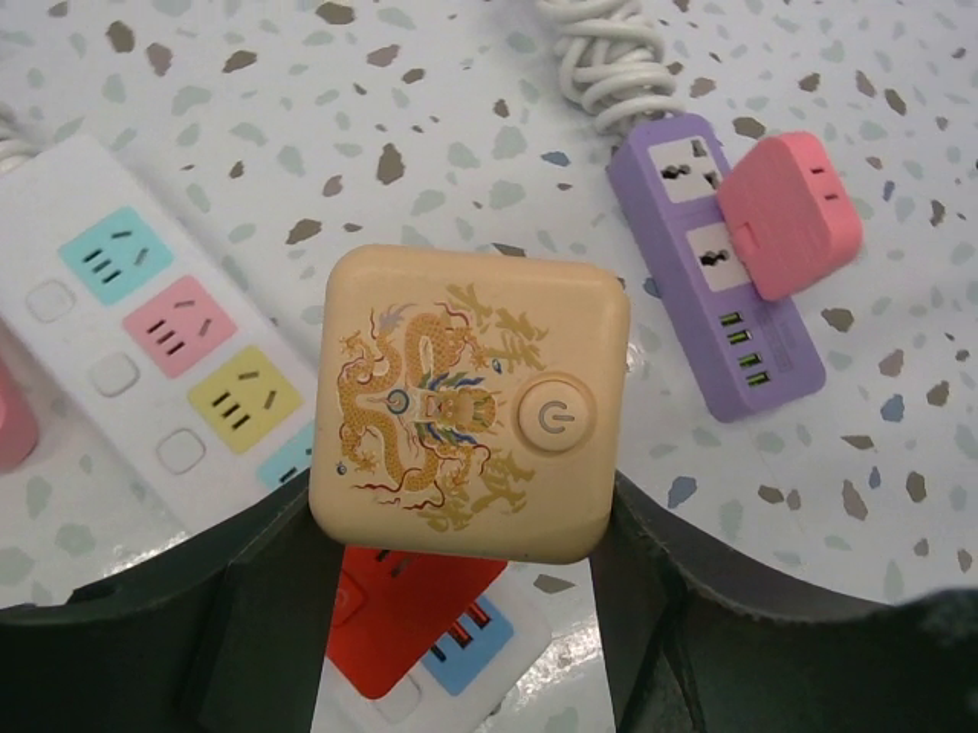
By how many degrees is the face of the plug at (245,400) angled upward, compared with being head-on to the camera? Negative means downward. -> 13
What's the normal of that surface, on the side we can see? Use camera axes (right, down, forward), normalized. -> (0.14, -0.27, -0.95)
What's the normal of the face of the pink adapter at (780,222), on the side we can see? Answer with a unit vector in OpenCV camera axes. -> (-0.94, 0.25, -0.24)
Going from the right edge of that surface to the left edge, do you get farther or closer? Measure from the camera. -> Farther.
